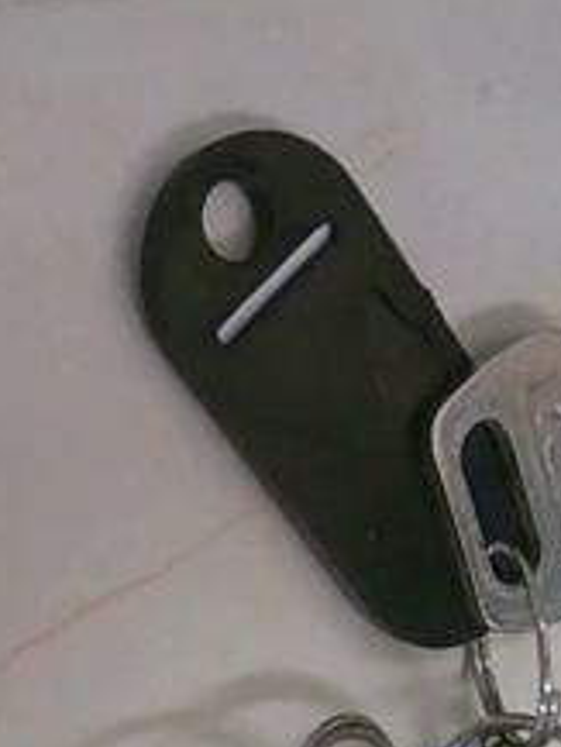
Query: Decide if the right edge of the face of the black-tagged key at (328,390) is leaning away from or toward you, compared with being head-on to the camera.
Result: Away from me.
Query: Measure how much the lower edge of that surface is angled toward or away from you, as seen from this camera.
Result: 0 degrees.
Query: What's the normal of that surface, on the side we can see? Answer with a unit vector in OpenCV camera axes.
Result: (0.47, -0.01, -0.88)
